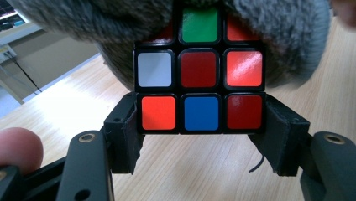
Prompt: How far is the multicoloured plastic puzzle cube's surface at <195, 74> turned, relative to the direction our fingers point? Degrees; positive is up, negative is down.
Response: 9

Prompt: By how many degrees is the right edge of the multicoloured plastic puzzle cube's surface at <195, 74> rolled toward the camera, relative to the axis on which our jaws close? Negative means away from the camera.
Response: 3

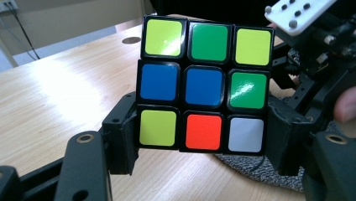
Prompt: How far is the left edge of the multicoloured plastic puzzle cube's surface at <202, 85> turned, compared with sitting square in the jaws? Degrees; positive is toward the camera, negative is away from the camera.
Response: -2

